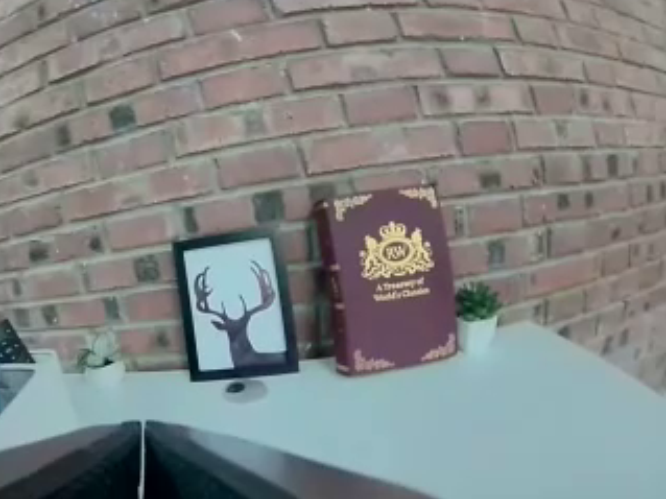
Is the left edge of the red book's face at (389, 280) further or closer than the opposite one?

Closer

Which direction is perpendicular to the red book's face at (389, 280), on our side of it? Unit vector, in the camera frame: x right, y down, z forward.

[0.28, -0.10, -0.96]

